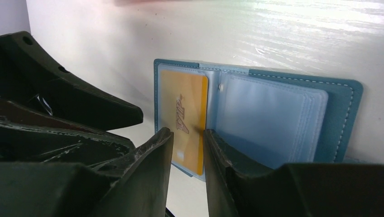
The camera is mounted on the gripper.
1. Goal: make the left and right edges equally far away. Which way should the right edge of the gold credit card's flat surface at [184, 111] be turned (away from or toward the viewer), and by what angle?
Turn it away from the viewer by 47°
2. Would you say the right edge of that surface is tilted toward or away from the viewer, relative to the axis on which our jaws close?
Toward the viewer
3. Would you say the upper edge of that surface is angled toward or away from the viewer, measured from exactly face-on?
Toward the viewer
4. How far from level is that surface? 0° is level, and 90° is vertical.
7°
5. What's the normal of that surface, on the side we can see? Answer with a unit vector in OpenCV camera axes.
x=-0.71, y=0.10, z=-0.70
